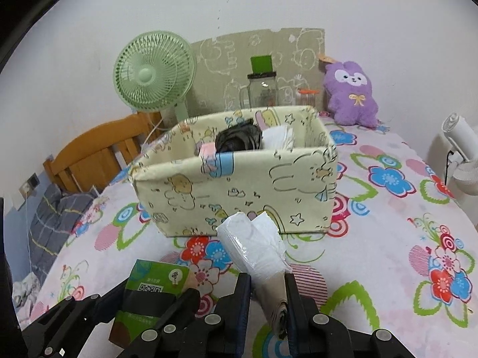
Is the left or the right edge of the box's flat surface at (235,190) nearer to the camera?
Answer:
Right.
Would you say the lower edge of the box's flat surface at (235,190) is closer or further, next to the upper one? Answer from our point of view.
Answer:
Further.
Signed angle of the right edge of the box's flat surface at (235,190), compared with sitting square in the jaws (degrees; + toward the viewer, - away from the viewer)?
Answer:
2
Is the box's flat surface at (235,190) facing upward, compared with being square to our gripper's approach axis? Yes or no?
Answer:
No.
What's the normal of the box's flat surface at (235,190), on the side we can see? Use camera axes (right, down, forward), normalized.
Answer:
[-0.13, 0.58, -0.81]
